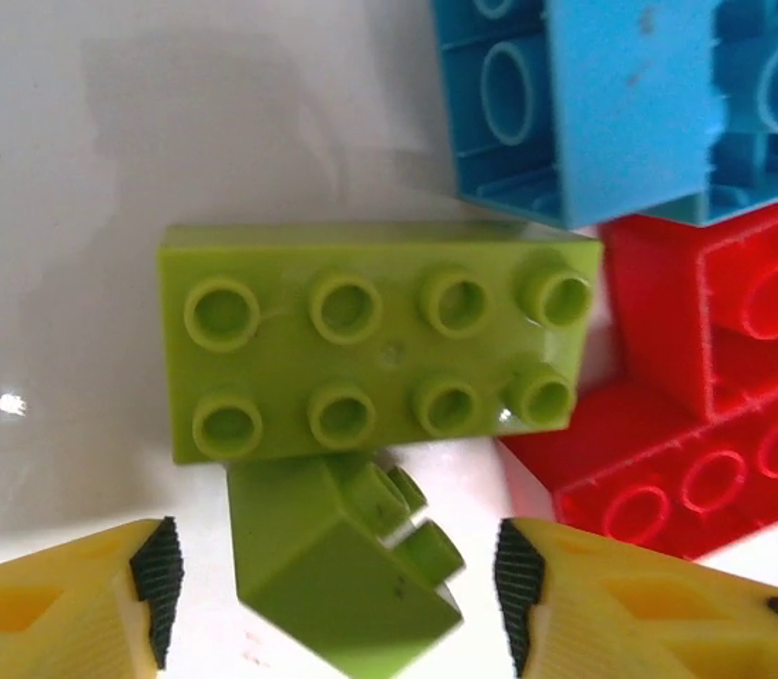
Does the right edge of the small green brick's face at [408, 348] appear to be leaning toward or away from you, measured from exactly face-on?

Away

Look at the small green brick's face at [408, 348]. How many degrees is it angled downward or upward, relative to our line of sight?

Down by 21°

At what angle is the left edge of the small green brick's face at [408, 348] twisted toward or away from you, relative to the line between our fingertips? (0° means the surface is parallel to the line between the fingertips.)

Toward by 12°

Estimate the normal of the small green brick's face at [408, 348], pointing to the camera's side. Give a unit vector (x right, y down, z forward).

x=0.30, y=0.33, z=-0.90

